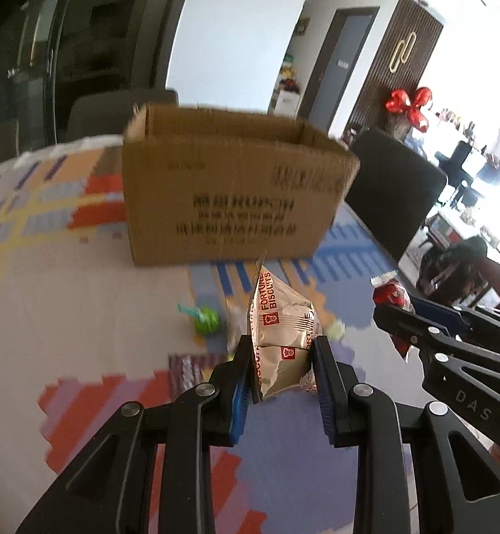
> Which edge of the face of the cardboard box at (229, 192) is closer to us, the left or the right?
left
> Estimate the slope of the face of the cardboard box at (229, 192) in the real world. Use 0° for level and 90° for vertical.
90 deg
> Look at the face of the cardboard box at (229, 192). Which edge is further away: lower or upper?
lower
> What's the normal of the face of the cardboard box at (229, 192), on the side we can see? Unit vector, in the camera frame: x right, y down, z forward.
x=0.21, y=0.75, z=-0.63
